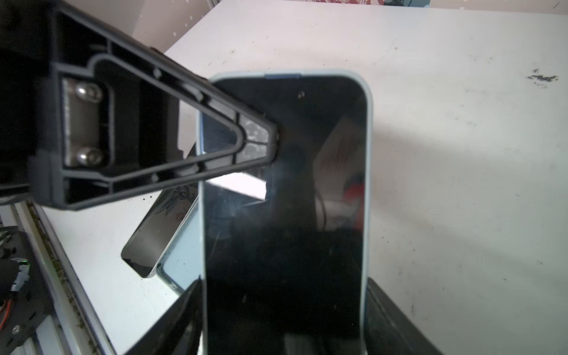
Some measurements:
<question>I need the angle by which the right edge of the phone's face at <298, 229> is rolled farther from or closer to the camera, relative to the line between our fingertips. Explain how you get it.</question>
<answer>Normal (right, down, forward): [-0.07, 0.04, -1.00]
Line between the fingertips: [1.00, 0.00, 0.01]
Result: closer by 5°</answer>
